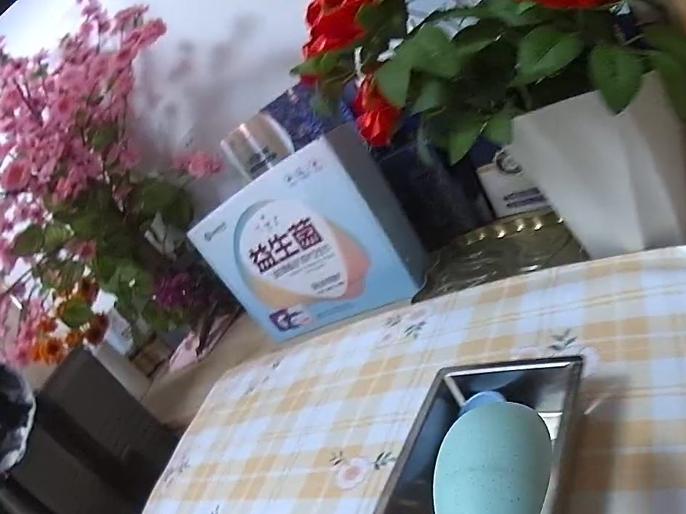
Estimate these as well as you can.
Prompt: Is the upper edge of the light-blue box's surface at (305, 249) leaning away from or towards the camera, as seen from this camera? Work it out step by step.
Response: Normal (right, down, forward): [-0.39, 0.49, -0.78]
Result: towards the camera

